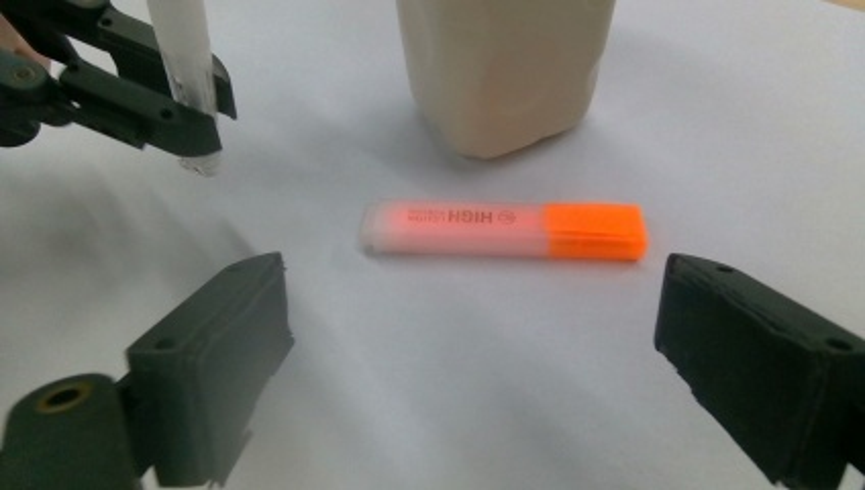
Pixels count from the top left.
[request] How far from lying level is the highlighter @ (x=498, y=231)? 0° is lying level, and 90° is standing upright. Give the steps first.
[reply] Ends: left (x=360, y=226); right (x=648, y=236)
Axis, right to left (right, down, forward): (-0.99, -0.04, 0.11)
Up: (-0.09, -0.59, -0.80)
Result: 2°
